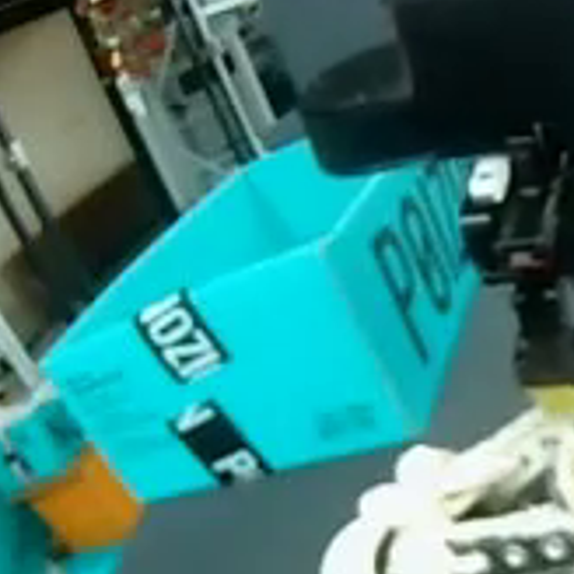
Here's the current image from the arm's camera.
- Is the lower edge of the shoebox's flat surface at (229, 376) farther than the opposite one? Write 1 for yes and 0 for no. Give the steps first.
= Normal (right, down, forward): x=-0.35, y=0.47, z=-0.81
Result: 1
